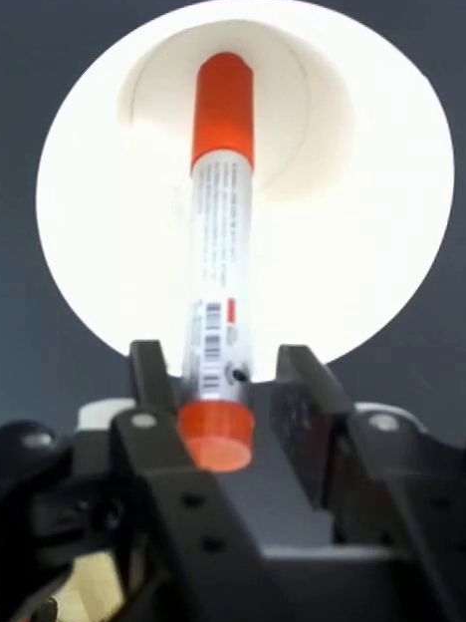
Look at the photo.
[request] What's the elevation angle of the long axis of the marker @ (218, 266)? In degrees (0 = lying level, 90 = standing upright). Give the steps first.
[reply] Ends: upper (221, 53); lower (215, 472)
Axis, lower to upper (right, down, forward): (0.00, -0.84, 0.54)
Up: (0.05, 0.46, -0.89)
Result: 60 degrees.
